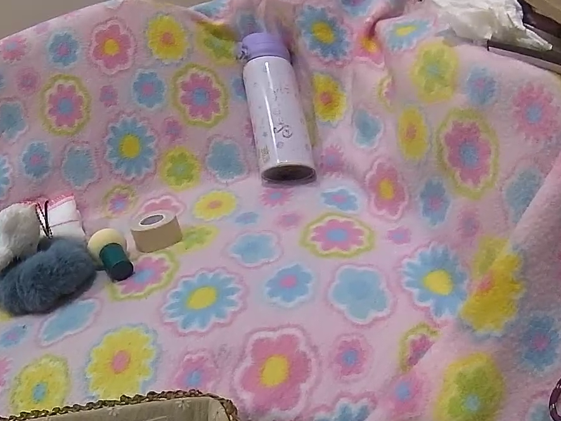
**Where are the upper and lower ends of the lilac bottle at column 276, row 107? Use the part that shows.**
column 258, row 33 and column 290, row 182

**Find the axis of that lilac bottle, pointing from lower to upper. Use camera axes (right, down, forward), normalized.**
[-0.10, -0.95, 0.29]

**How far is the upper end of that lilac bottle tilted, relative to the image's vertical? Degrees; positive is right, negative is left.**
-12

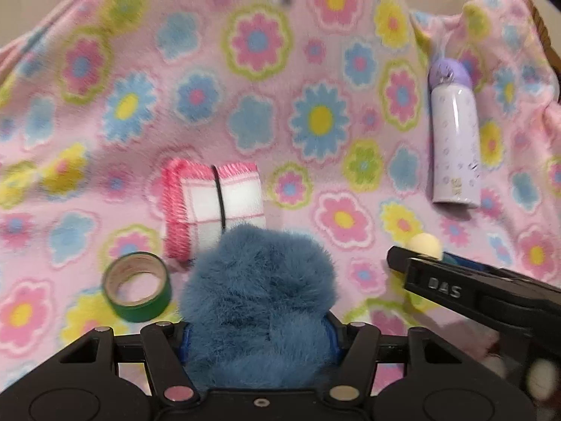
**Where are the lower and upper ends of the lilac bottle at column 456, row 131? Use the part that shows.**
column 456, row 205 and column 446, row 58

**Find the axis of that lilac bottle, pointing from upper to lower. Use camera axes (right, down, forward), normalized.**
[-0.11, 0.99, -0.06]

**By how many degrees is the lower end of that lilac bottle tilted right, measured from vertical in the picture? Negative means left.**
4

